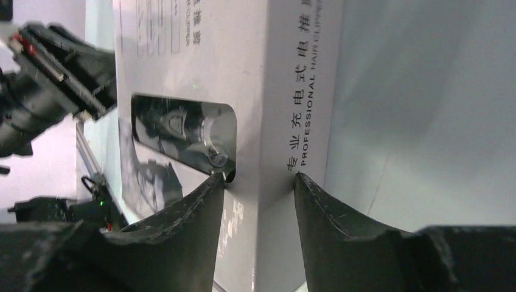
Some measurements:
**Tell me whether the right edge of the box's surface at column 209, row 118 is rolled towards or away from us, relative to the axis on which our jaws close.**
towards

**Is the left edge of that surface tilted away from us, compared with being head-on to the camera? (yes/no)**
yes

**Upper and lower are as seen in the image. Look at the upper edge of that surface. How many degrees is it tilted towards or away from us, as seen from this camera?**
6° towards

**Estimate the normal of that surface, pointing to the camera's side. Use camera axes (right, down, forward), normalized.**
x=-0.69, y=0.13, z=-0.71

